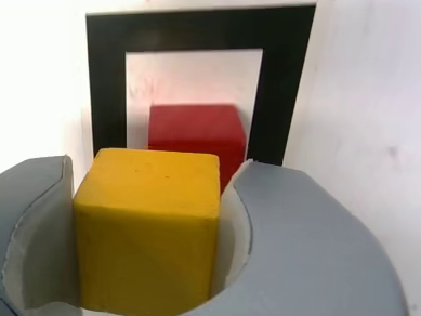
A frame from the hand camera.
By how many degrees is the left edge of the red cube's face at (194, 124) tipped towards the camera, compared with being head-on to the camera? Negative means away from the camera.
6
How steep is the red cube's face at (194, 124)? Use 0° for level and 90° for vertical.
87 degrees.
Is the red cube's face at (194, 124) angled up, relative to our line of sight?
Yes.
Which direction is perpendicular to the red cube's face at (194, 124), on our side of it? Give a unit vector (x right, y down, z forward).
(0.07, -0.86, -0.50)
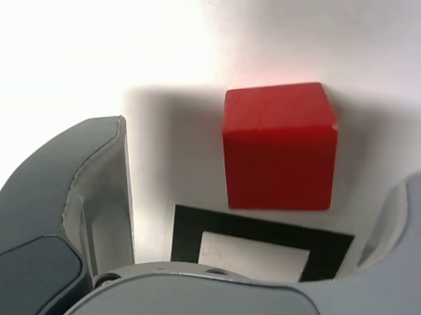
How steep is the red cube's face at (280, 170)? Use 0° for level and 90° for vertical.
2 degrees.
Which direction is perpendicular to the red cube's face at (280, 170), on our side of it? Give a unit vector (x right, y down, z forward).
(-0.06, 0.56, -0.83)
